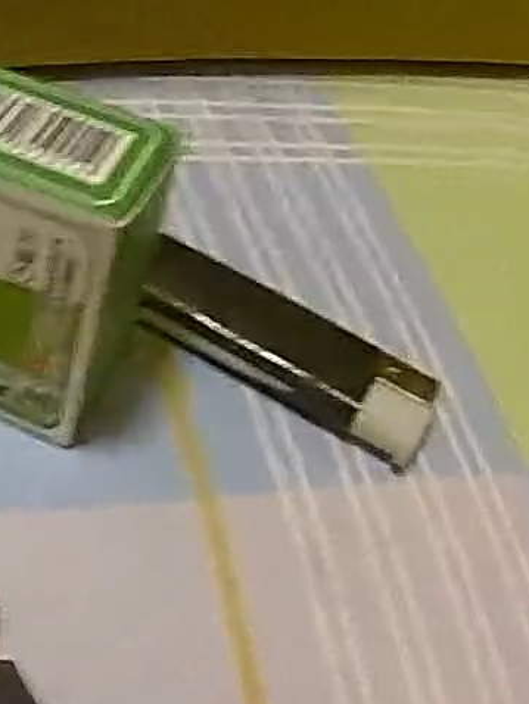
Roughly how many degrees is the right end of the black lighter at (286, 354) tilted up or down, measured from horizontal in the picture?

30° down.

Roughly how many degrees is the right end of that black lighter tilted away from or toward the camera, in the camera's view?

6° toward the camera.

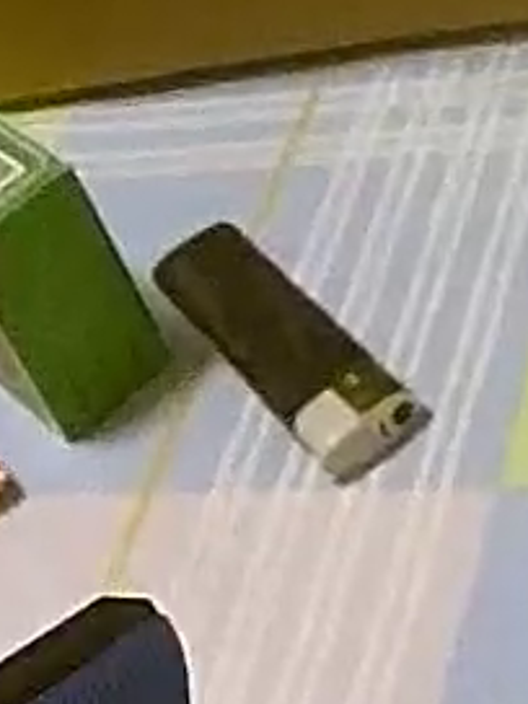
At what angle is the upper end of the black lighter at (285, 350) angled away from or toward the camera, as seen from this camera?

49° away from the camera.

